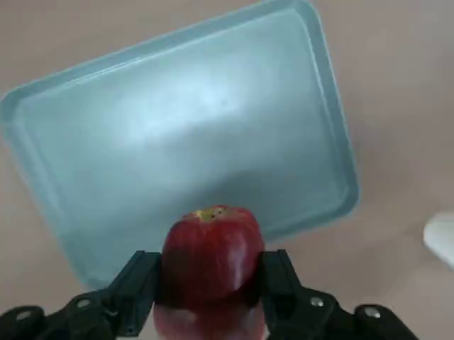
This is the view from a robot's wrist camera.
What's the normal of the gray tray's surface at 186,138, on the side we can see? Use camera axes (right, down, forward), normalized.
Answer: (0.04, 0.18, -0.98)
